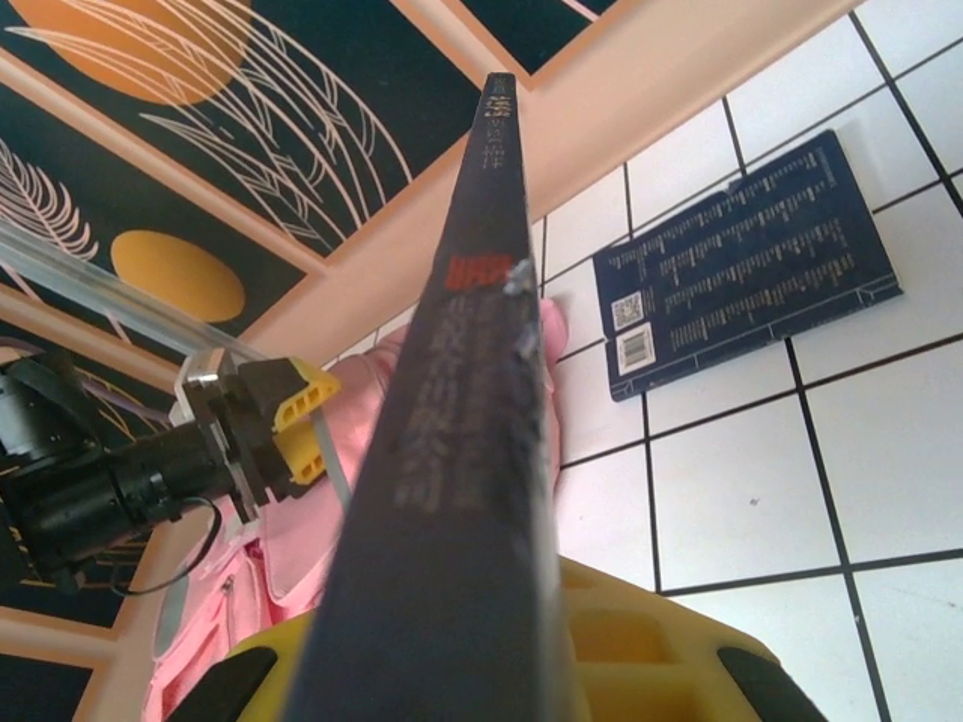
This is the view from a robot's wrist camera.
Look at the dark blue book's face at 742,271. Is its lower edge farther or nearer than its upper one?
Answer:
Nearer
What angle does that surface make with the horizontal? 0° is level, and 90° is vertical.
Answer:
5°
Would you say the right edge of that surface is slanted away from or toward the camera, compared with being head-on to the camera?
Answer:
Toward the camera
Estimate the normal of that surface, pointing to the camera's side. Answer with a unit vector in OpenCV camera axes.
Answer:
[-0.71, -0.39, -0.58]
